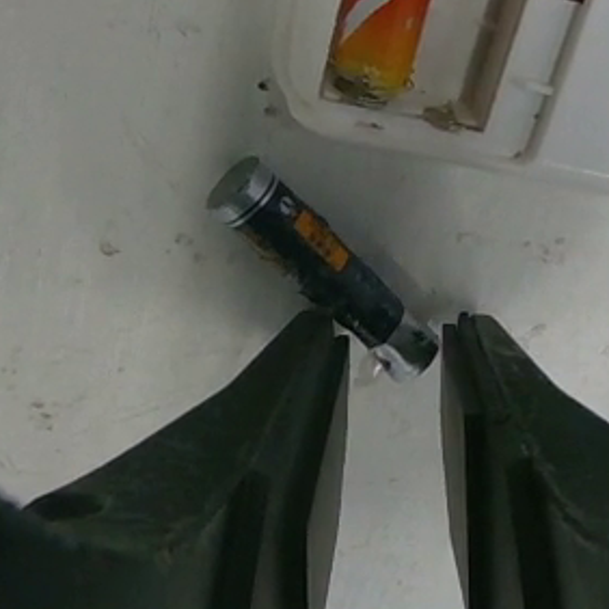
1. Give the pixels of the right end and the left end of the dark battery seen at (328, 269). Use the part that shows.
(427, 366) and (228, 171)
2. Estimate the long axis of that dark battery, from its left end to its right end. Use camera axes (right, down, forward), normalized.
(0.65, 0.61, 0.46)
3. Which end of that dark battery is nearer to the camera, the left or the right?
left
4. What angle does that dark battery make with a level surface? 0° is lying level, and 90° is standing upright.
3°
